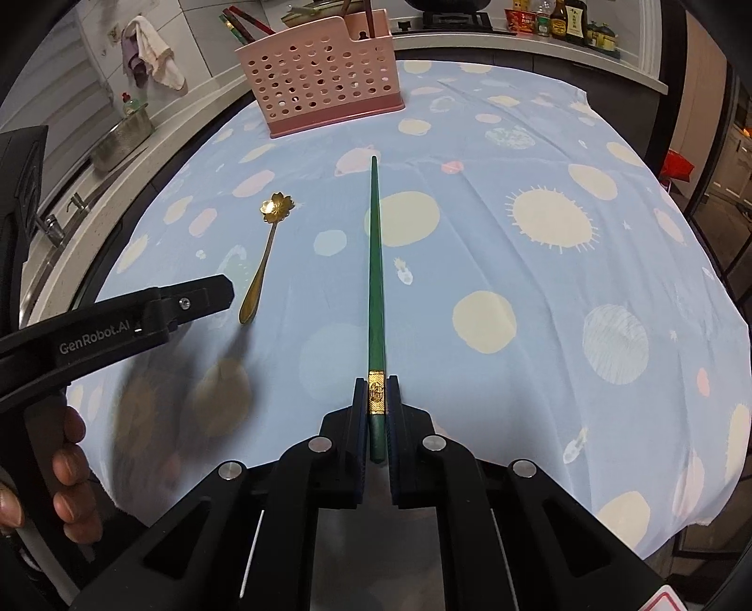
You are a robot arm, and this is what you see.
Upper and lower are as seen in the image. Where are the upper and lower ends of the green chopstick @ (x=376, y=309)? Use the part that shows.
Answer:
(x=373, y=156) and (x=378, y=463)
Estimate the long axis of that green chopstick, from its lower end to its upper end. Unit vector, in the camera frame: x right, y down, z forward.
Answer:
x=-0.01, y=-0.81, z=0.59
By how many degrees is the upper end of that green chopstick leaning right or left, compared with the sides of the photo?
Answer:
Left by 1 deg
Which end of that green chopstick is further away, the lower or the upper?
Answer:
The upper end
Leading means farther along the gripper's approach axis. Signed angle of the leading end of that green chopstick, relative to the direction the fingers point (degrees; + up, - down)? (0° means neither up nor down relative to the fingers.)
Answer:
41
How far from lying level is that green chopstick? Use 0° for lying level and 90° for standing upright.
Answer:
4 deg
